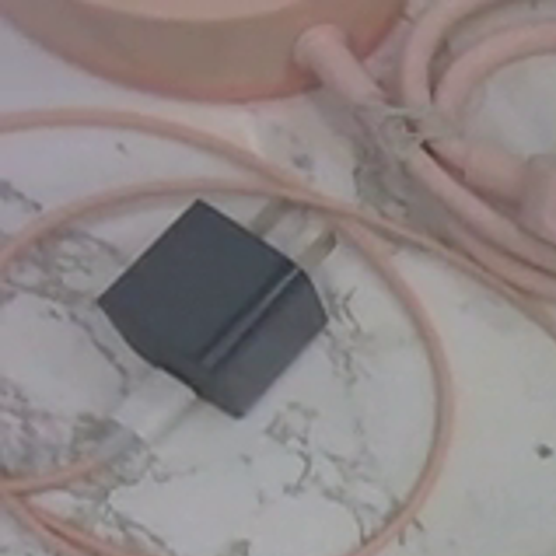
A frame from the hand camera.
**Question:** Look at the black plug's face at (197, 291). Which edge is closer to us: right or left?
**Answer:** right

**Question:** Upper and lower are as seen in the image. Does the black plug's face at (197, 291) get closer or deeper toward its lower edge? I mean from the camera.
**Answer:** closer

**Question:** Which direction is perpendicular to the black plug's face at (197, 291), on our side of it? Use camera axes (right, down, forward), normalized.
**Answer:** x=-0.19, y=-0.46, z=-0.87

